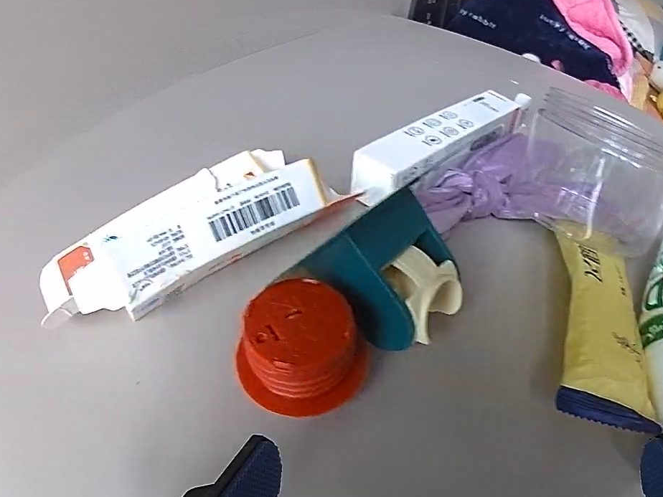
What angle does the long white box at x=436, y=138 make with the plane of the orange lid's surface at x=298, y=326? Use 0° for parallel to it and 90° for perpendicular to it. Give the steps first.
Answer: Ends: left x=349, y=187; right x=526, y=95
Axis, right to left (right, down, forward): [-0.70, 0.50, -0.51]
Other normal: [0.01, -0.70, -0.71]
Result: 0°.
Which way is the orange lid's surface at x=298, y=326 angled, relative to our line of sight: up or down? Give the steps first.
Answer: Normal (right, down, forward): [0.01, -0.70, -0.71]
Result: Up.
